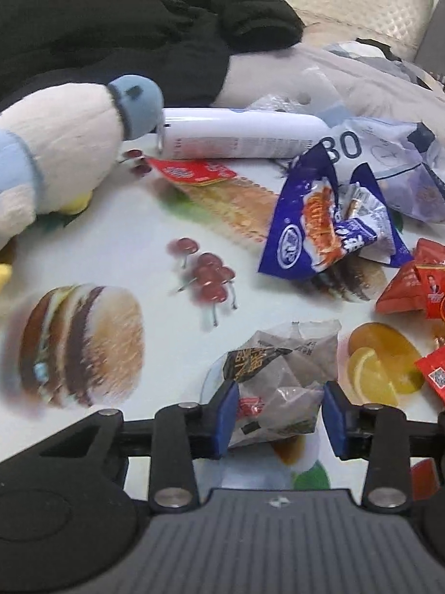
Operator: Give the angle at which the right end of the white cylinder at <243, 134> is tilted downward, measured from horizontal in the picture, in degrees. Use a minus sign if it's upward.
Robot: 1
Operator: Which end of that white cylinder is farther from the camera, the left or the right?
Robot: Right
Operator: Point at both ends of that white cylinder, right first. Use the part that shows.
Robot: <328, 138> and <159, 136>
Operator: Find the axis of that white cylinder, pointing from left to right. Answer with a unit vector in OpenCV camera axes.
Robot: [0.95, -0.16, 0.27]
